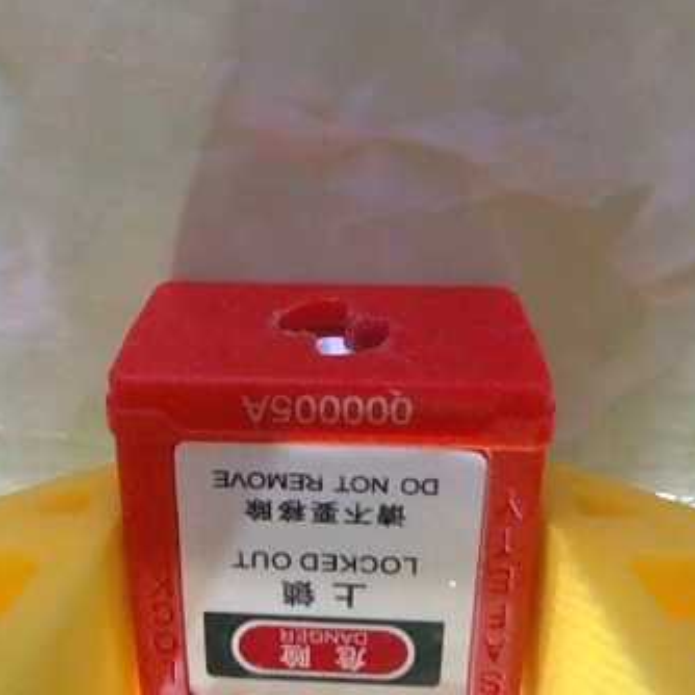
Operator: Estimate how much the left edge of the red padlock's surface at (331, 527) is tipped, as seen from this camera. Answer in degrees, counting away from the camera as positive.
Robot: 2
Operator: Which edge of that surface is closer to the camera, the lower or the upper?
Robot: the upper edge
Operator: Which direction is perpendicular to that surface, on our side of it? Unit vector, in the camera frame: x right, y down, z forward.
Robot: x=0.00, y=0.47, z=-0.88
